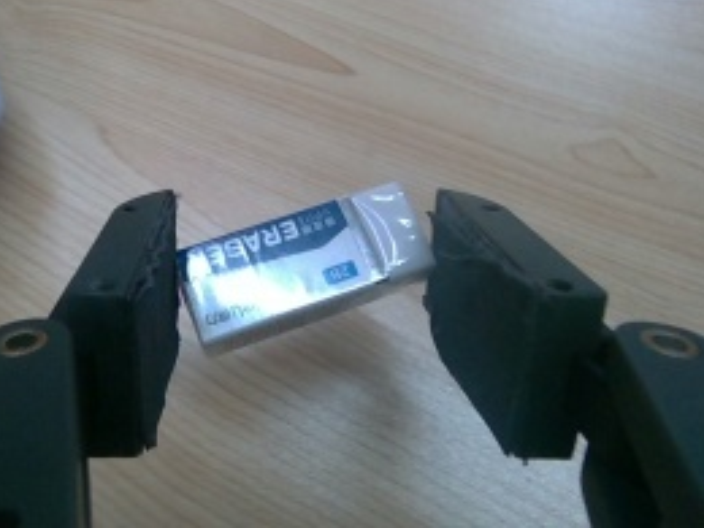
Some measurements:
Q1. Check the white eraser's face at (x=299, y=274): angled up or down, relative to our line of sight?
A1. up

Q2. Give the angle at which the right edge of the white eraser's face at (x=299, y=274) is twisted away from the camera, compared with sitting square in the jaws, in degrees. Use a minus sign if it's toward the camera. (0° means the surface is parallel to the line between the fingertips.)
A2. 0

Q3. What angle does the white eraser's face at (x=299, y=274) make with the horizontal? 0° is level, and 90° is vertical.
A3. 7°

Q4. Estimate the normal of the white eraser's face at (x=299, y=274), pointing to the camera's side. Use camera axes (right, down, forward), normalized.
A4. (0.16, -0.25, -0.95)

